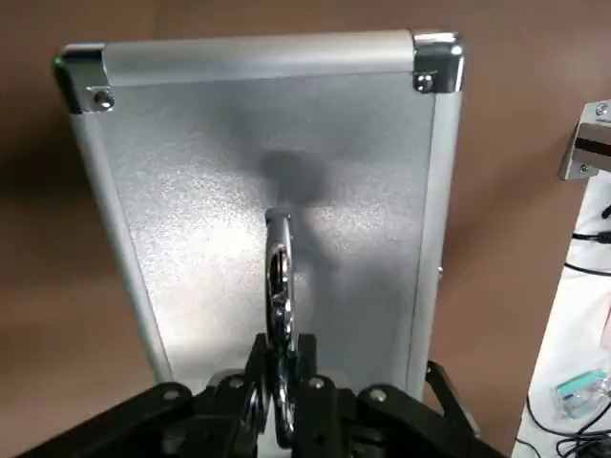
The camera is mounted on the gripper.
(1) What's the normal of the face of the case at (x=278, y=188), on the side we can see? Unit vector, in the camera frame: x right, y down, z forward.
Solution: x=0.11, y=0.44, z=-0.89
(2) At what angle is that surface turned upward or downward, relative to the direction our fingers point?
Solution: Down by 20 degrees.
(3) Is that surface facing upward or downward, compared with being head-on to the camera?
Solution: Down.
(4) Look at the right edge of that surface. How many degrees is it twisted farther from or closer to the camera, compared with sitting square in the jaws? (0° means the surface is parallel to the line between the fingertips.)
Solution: Farther by 7 degrees.
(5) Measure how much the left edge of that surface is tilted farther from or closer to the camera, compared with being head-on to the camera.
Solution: Closer by 3 degrees.
